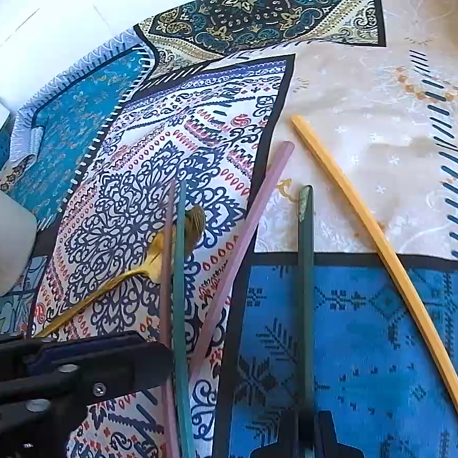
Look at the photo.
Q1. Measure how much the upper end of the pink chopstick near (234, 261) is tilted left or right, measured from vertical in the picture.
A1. 22 deg right

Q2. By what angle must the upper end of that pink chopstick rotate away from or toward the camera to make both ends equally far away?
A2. turn it 19 deg toward the camera

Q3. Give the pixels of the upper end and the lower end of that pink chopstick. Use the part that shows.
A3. (290, 141) and (189, 386)

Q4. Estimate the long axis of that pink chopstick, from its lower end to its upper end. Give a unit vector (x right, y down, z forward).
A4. (0.37, -0.86, 0.35)

